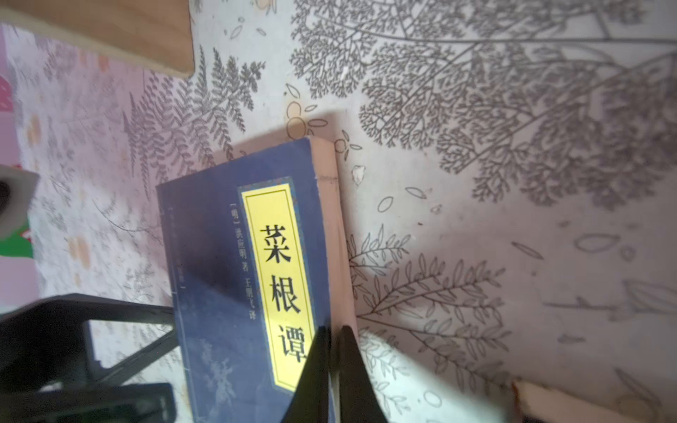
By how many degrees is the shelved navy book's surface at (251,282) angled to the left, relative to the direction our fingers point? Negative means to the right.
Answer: 31
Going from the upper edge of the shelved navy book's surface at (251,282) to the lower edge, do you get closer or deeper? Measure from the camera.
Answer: deeper
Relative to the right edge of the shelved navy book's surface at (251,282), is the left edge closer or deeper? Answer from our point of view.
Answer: deeper
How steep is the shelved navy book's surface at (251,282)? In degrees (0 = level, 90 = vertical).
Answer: 1°
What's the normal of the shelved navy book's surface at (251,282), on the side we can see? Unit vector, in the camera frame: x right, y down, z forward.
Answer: (-0.48, 0.11, -0.87)
